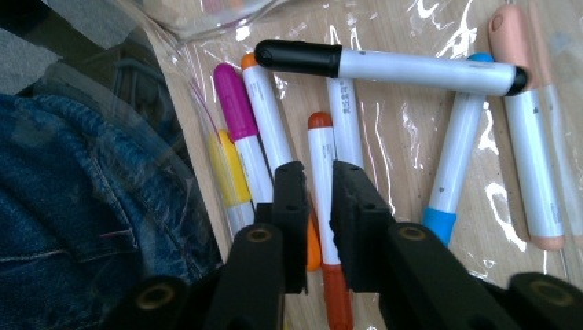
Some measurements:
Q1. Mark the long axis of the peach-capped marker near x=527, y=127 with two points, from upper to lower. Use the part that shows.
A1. x=507, y=4 and x=548, y=249

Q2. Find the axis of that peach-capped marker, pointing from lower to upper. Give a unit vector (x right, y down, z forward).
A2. x=-0.21, y=-0.97, z=-0.06

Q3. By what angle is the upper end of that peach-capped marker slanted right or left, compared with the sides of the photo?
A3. left by 10 degrees

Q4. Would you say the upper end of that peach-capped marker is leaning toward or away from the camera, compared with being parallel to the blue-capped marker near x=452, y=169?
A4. toward the camera

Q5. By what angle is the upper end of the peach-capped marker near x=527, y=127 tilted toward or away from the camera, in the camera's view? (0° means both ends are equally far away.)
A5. toward the camera by 5 degrees

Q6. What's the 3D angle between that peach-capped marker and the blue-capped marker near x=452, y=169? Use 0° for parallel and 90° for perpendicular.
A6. 26 degrees

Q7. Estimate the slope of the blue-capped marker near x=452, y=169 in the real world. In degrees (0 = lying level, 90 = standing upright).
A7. 2 degrees

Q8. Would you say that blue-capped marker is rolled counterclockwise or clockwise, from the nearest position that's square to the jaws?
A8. clockwise

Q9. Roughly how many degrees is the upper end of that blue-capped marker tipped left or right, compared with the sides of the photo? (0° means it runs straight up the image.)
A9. right by 15 degrees

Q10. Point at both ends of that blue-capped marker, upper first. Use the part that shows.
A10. x=472, y=93 and x=433, y=241

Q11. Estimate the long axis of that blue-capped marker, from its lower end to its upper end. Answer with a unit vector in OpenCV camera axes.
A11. x=0.23, y=-0.97, z=-0.05

